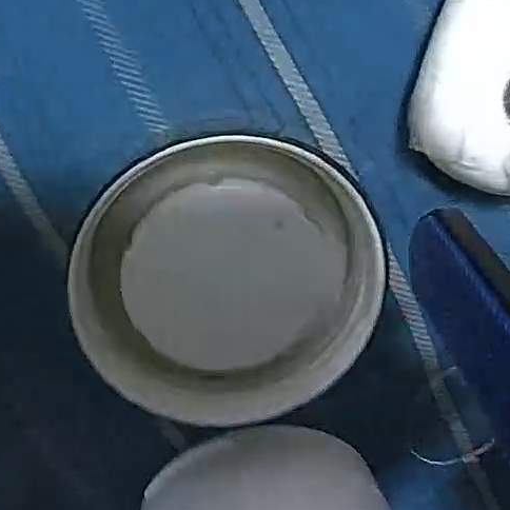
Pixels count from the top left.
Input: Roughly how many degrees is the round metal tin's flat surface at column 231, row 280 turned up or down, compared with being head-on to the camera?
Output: down by 18 deg
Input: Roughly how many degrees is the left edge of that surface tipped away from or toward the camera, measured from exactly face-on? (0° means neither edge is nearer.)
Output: toward by 5 deg
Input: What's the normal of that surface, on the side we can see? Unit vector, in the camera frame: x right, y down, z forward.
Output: [0.13, 0.26, -0.96]
